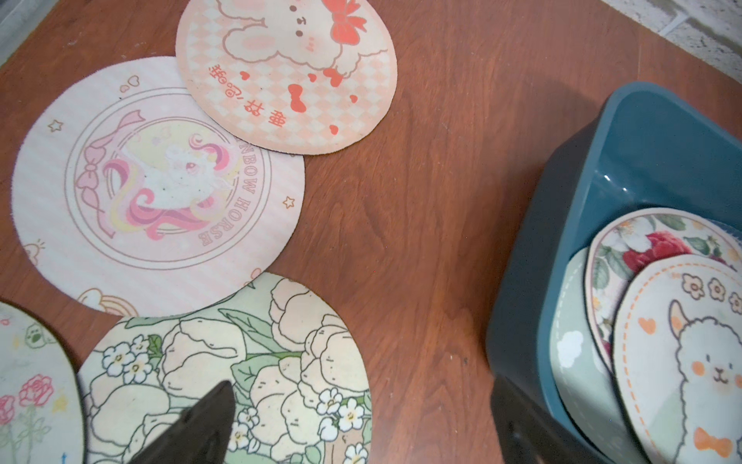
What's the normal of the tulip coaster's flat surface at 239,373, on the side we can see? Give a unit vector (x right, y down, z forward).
[0.21, -0.23, -0.95]

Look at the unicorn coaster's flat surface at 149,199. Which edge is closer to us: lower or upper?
lower

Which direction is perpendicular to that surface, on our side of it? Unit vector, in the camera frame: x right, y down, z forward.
[0.20, -0.24, -0.95]

